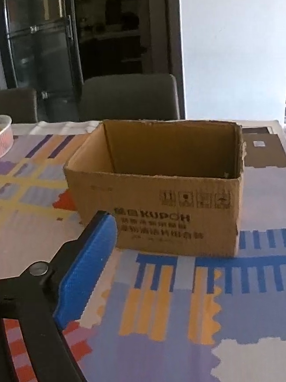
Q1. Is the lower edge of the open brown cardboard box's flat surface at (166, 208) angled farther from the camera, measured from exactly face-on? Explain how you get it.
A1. Normal (right, down, forward): [-0.28, 0.65, -0.70]
Result: yep

